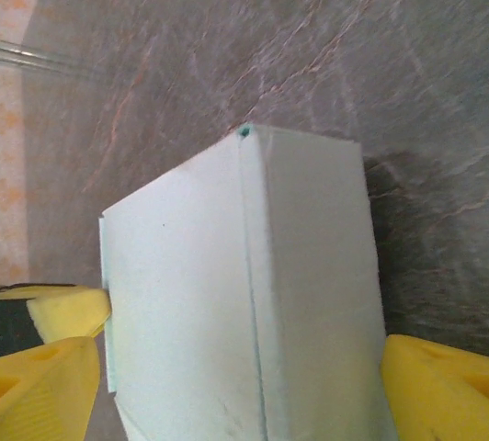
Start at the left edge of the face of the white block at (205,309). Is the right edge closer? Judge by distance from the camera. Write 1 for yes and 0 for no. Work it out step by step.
Normal (right, down, forward): [-0.83, 0.02, -0.56]
Result: 1

